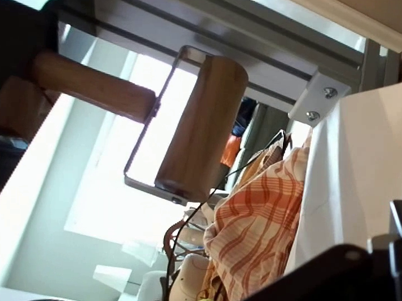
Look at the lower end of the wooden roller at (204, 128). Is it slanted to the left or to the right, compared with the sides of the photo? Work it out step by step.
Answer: Ends: lower (179, 197); upper (229, 59)
Result: To the left
